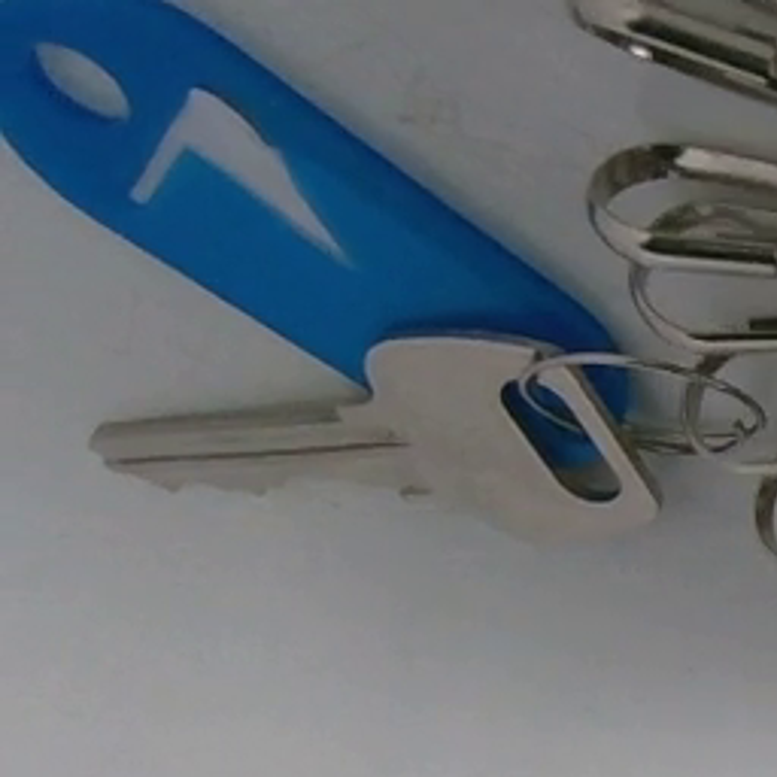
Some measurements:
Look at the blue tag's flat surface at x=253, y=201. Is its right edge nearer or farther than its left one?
nearer

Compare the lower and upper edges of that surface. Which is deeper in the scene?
the lower edge

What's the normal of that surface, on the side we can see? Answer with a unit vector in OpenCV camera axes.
[-0.37, 0.60, -0.71]

